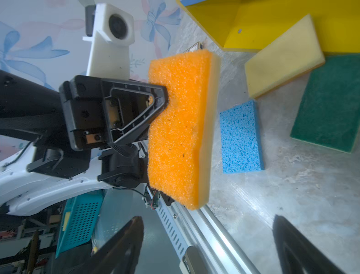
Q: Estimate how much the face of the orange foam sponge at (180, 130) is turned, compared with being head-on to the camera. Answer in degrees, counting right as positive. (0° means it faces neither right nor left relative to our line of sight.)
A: -47
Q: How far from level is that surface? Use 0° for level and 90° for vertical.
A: 15 degrees
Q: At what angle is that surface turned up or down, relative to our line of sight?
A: 2 degrees down
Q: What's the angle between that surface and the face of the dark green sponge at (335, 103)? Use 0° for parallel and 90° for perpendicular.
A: 16 degrees
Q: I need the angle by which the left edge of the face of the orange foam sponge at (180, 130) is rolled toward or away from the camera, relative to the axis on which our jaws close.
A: 37 degrees away from the camera
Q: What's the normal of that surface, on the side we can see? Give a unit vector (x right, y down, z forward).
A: (-0.73, 0.05, -0.68)
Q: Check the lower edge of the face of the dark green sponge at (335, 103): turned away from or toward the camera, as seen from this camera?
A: Toward the camera
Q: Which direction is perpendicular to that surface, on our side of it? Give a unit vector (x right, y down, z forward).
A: (-0.78, -0.20, -0.59)
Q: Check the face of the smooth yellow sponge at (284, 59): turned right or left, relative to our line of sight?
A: Left
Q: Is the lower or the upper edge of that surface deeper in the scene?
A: The upper edge
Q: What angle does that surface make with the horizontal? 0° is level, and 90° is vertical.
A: 11 degrees
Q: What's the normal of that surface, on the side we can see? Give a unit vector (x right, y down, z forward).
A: (-0.87, -0.09, -0.48)
